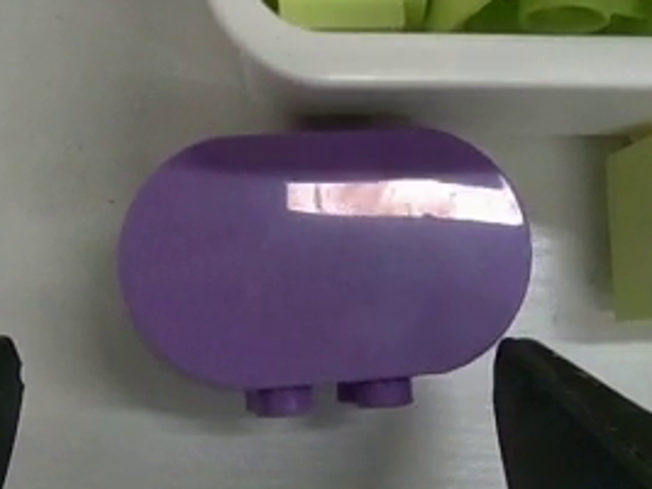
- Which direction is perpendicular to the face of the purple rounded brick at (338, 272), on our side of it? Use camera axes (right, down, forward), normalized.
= (0.14, -0.08, -0.99)
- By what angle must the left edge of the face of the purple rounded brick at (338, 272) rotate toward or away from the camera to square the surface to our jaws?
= turn it away from the camera by 7°
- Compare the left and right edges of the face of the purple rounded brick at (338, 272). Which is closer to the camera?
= left
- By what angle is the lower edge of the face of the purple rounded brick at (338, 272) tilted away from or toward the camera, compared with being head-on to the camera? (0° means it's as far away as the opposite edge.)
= toward by 3°
